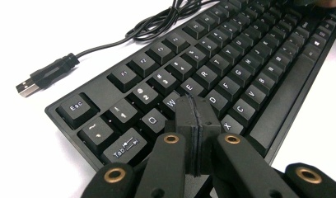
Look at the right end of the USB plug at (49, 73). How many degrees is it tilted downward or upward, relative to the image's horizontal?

33° up.

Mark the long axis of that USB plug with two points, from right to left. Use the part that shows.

(75, 56) and (19, 93)

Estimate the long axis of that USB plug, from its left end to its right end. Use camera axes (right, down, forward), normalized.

(0.67, -0.65, 0.36)

